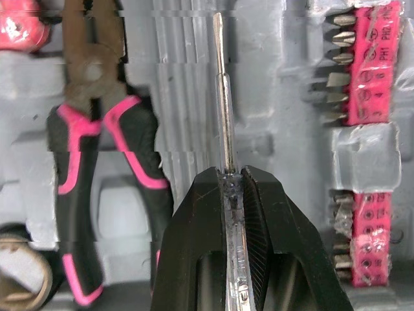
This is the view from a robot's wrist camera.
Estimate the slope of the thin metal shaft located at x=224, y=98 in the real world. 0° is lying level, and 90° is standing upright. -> 6 degrees
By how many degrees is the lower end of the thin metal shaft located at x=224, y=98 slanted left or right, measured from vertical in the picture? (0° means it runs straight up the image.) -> right by 5 degrees
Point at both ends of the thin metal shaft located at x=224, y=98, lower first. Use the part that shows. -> x=230, y=174 and x=217, y=13
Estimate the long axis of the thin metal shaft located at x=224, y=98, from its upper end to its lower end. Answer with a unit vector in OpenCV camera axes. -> x=0.09, y=0.99, z=0.06
